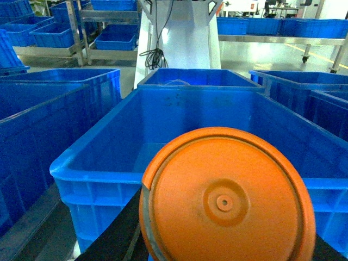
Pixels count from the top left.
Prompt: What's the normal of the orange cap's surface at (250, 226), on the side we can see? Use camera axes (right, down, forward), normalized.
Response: x=-0.06, y=-0.17, z=-0.98

